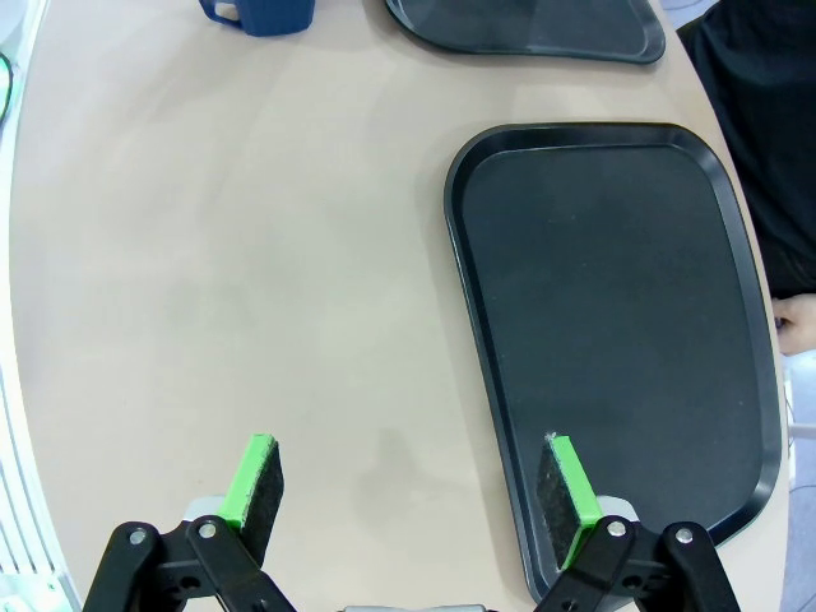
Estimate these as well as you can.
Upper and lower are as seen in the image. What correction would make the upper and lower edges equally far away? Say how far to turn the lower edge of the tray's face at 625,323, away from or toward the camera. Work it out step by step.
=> Normal (right, down, forward): [0.16, -0.13, -0.98]
Result: Turn it away from the camera by 7°
